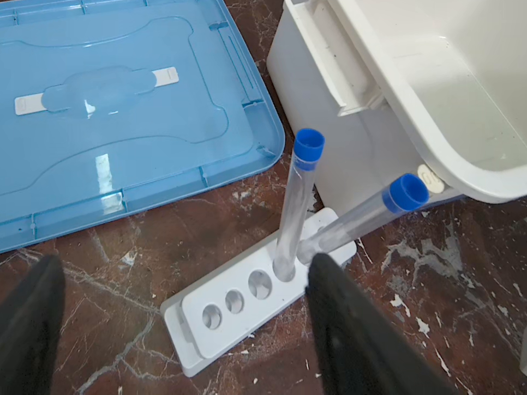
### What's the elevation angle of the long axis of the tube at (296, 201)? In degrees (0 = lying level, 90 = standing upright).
68°

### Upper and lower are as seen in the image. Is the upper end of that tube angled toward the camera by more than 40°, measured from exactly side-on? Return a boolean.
true

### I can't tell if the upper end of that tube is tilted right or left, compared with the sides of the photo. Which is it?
right

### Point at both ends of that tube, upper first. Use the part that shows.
(311, 128) and (279, 280)

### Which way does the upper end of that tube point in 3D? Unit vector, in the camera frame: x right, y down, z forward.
[0.11, -0.59, -0.80]

